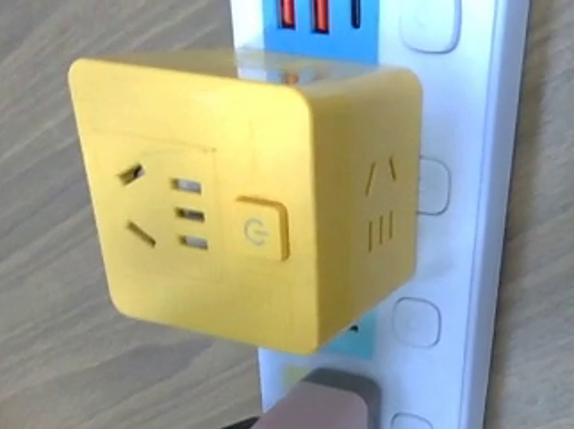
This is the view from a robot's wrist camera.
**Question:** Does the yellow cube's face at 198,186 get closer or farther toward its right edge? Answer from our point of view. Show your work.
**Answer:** Normal (right, down, forward): x=-0.49, y=0.22, z=-0.85
Result: Closer.

